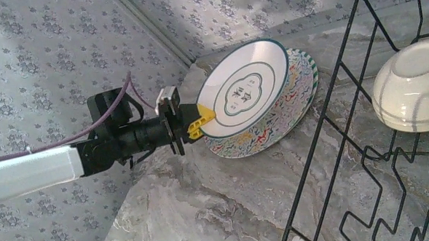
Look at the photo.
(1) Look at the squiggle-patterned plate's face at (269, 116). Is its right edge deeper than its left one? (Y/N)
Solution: N
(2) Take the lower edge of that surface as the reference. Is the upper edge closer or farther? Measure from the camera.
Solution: Farther.
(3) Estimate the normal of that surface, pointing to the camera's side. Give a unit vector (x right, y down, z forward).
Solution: x=-0.62, y=-0.53, z=-0.58
